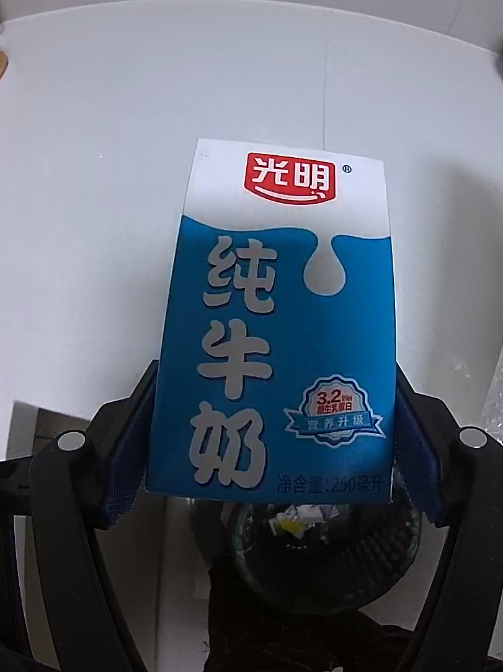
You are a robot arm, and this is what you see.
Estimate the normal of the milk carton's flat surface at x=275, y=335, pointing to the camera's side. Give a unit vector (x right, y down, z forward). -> x=0.03, y=-0.22, z=-0.97
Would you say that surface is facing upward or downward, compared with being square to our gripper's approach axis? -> up
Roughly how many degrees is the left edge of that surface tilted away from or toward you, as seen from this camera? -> toward by 5 degrees
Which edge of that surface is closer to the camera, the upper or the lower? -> lower
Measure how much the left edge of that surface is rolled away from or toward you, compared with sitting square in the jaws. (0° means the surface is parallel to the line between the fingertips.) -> toward by 4 degrees
